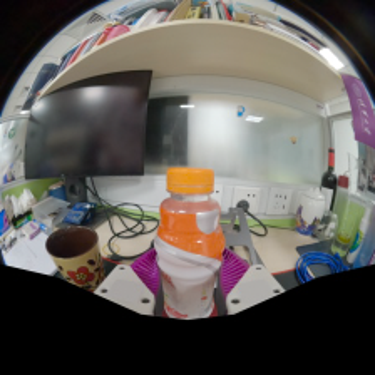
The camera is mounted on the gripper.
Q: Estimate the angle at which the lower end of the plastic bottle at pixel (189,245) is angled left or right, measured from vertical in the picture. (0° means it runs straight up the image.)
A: 0°.
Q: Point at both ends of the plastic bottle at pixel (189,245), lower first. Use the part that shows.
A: (189,318) and (189,168)
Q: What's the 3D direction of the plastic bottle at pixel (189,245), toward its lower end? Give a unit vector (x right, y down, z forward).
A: x=0.00, y=1.00, z=0.03
